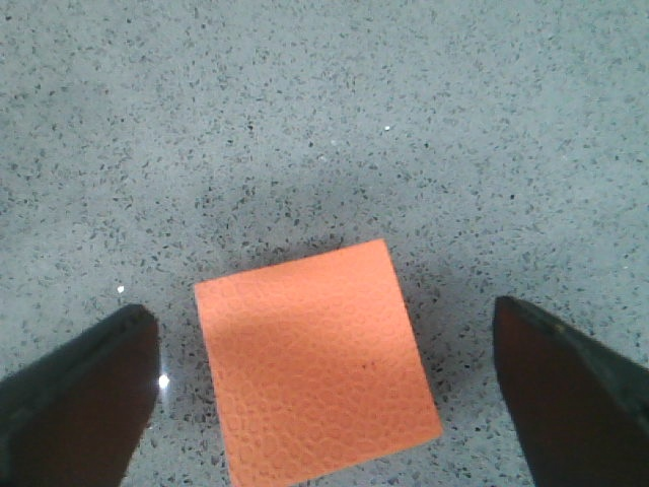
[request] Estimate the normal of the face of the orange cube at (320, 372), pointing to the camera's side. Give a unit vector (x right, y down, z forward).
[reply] (0.07, -0.29, -0.96)
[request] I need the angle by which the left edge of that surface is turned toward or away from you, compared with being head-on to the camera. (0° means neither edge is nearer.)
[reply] 3° toward
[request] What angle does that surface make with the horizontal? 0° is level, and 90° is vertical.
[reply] 1°
